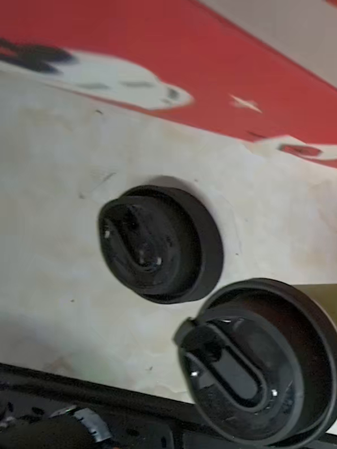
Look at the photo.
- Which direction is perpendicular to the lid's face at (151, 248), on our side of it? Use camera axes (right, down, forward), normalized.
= x=-0.75, y=0.05, z=-0.66
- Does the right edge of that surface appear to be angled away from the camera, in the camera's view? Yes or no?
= No.
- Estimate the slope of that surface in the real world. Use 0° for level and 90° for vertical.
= 4 degrees.
